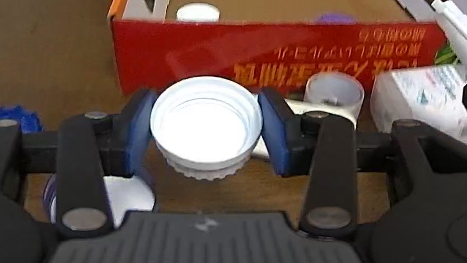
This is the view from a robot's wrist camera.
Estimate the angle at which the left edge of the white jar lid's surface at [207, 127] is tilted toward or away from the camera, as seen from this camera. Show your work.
Normal (right, down, forward): x=0.06, y=-0.49, z=-0.87
Result: 1° toward the camera.

